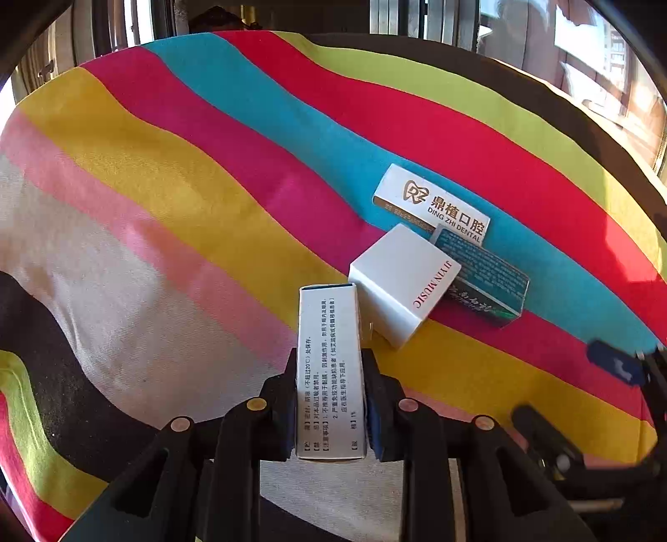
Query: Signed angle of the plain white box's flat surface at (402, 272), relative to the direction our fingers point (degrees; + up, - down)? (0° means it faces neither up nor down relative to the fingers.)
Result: 42
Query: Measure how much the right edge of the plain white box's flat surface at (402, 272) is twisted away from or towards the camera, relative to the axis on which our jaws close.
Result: away by 3°
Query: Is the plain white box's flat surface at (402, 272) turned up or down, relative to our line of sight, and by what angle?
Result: up by 31°
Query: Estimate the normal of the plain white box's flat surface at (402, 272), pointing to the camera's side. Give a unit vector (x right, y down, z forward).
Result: (0.09, -0.50, -0.86)
